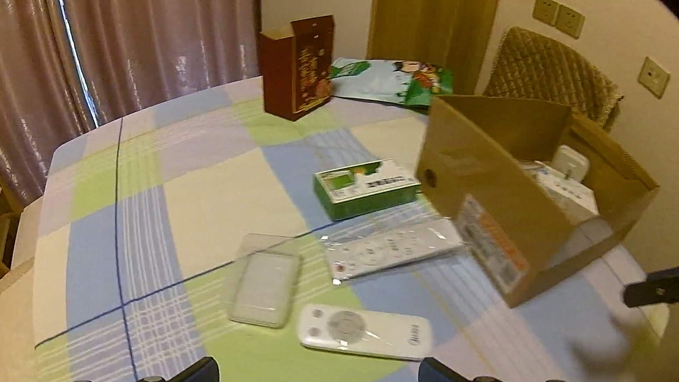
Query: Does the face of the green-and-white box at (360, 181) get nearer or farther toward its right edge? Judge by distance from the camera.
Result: farther
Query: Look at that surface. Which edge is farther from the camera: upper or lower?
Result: upper
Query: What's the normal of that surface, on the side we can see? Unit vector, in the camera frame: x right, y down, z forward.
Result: x=0.10, y=-0.73, z=-0.67
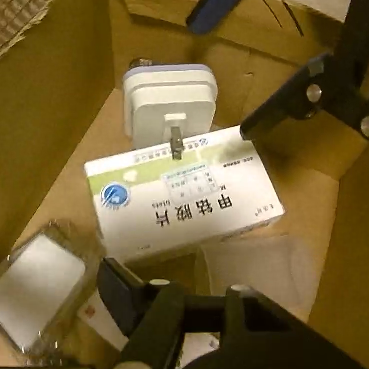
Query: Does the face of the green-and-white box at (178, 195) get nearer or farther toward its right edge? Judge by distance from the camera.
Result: farther
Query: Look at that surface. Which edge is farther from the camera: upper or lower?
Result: upper
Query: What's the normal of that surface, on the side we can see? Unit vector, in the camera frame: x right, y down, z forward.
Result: x=0.15, y=-0.46, z=-0.87
